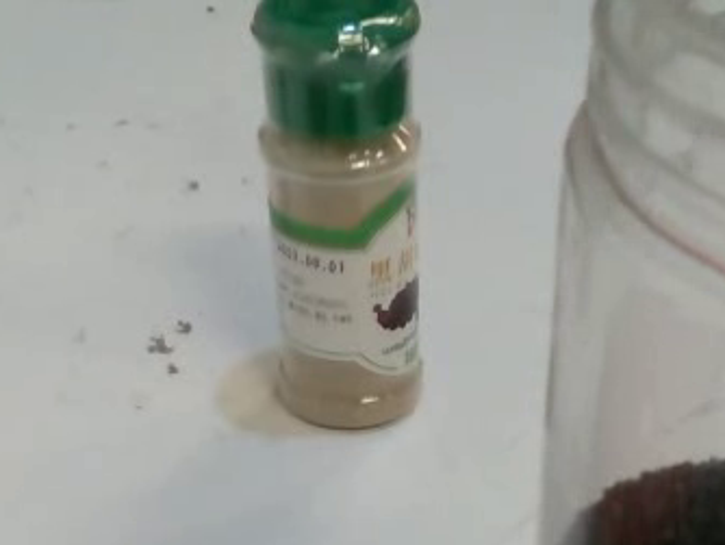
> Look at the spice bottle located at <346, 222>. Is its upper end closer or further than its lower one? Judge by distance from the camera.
closer
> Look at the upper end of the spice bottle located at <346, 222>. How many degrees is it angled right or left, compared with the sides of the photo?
left by 3°
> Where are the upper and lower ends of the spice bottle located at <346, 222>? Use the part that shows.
<336, 0> and <354, 427>
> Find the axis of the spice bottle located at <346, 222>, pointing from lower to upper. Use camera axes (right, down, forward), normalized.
[-0.02, -0.86, -0.51]
